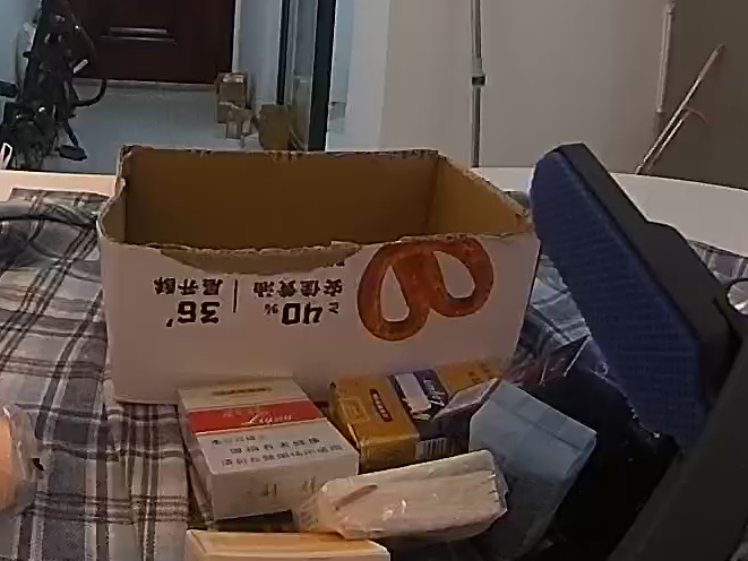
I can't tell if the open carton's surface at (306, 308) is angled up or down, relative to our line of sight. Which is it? Down
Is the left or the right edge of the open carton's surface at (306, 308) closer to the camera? Left
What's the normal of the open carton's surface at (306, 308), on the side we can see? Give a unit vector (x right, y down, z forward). (0.28, 0.43, -0.86)
